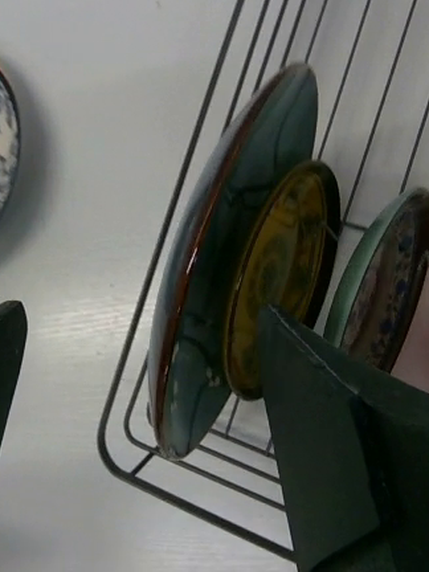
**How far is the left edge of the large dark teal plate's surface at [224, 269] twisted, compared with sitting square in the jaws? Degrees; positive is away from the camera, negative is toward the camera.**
-58

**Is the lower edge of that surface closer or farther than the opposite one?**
farther

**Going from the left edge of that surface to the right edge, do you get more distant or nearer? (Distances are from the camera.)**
more distant

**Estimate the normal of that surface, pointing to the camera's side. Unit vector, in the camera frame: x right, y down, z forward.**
[0.88, 0.33, -0.34]

